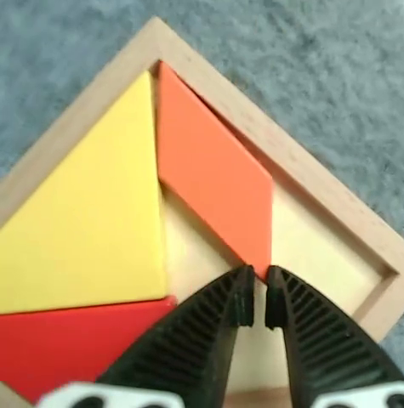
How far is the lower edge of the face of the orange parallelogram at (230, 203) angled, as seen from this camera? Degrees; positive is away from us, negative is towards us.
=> 3
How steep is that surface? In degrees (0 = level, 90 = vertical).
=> 8°.
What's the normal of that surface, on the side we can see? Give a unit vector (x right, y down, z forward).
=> x=0.04, y=0.05, z=-1.00
